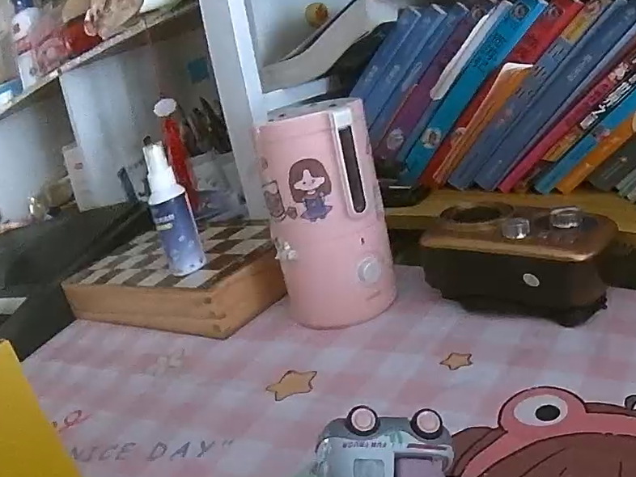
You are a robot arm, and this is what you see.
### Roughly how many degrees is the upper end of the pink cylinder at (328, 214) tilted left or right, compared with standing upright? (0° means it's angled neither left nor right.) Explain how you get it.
Ends: upper (304, 105); lower (354, 323)
Axis, lower to upper (right, down, forward): (-0.24, -0.93, -0.29)
Up: (-0.24, -0.92, -0.31)
Result: 0°

